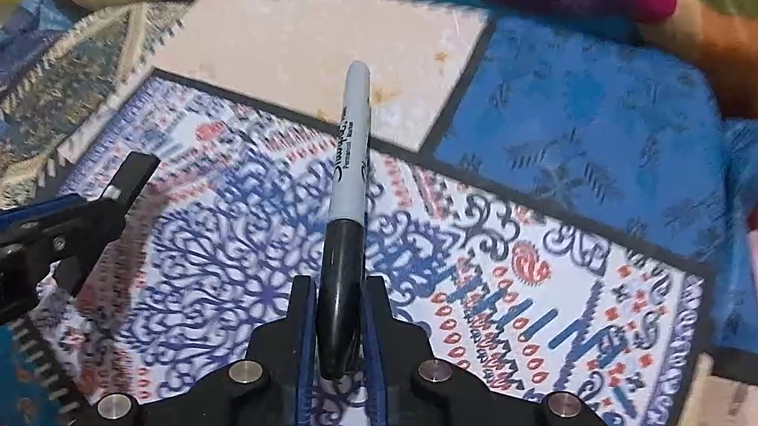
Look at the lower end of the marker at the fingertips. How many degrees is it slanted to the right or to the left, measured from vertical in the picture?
6 deg left
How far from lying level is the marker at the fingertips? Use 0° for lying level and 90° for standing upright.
6 deg
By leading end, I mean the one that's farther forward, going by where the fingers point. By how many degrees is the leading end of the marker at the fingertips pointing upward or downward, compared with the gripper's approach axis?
38 deg up
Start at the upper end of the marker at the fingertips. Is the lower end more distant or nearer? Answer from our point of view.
Nearer
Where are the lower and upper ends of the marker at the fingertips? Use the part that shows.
(330, 378) and (361, 61)
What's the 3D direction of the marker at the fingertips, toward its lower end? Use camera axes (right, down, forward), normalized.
x=-0.04, y=0.83, z=-0.56
